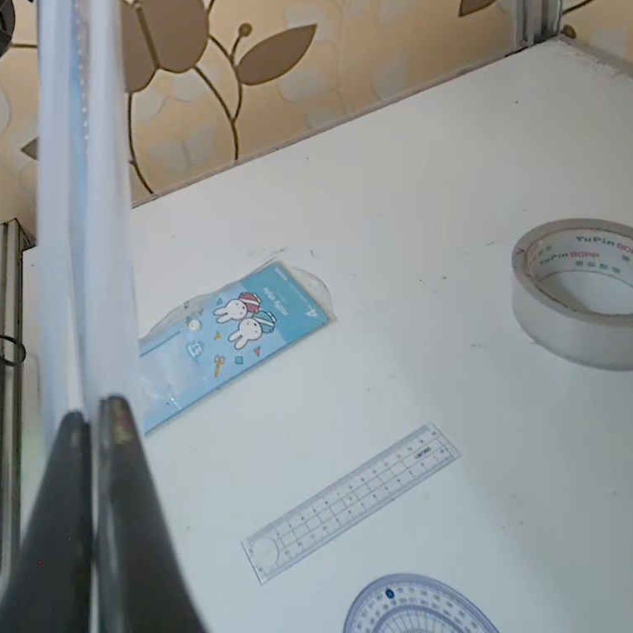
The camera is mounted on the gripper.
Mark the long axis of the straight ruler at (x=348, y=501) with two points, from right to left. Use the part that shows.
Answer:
(x=446, y=437) and (x=251, y=564)
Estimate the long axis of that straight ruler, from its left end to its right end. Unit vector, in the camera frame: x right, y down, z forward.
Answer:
[0.81, -0.52, 0.27]
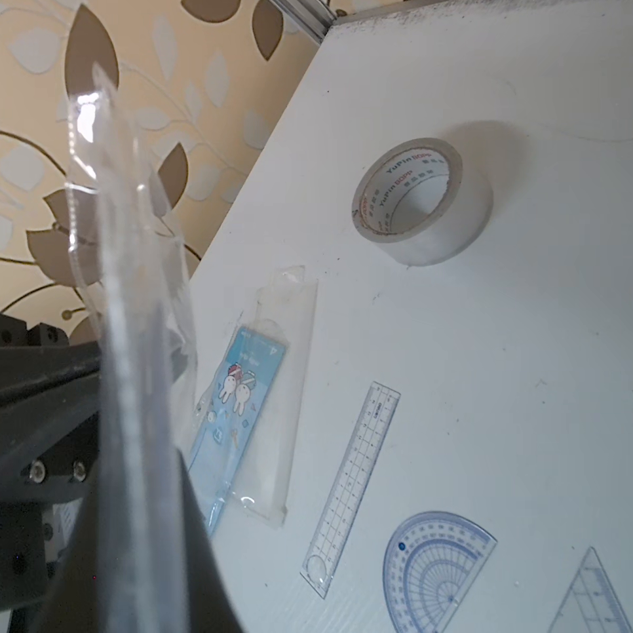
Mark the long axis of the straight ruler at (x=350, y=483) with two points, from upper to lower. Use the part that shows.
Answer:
(x=385, y=386) and (x=311, y=589)
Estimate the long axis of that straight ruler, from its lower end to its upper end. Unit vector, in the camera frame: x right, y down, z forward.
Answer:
[0.38, -0.92, 0.11]
